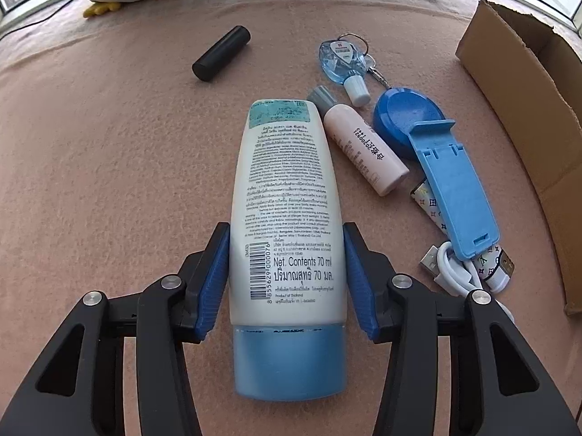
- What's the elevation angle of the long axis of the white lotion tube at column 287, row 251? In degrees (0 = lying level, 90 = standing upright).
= 1 degree
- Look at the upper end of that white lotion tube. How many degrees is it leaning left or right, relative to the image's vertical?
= 1 degree left
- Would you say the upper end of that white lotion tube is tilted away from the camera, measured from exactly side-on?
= yes
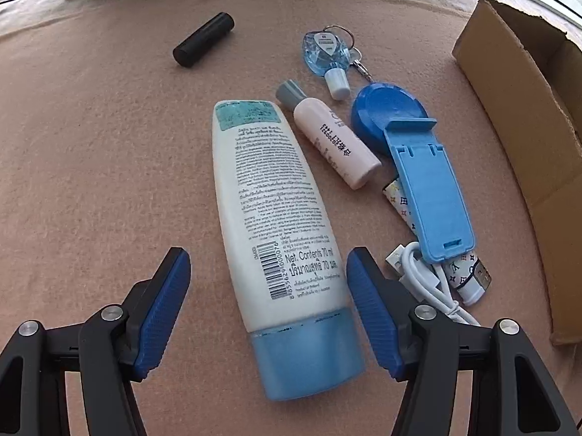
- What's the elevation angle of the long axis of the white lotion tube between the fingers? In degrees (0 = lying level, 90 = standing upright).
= 2 degrees
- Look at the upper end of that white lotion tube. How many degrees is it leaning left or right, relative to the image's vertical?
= 15 degrees left
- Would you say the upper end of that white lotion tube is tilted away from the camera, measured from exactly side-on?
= yes
